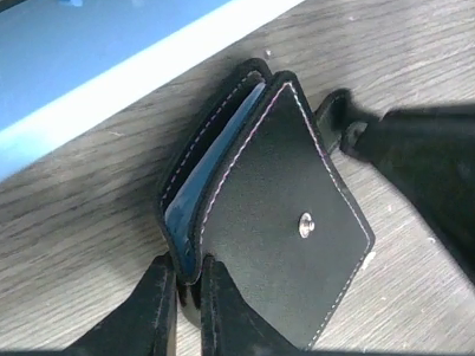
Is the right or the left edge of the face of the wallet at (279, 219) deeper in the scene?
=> Right
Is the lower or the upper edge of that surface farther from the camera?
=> Lower
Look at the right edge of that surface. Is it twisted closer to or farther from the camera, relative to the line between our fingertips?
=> Farther
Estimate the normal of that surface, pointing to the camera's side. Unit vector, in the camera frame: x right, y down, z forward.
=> x=0.72, y=0.24, z=-0.65
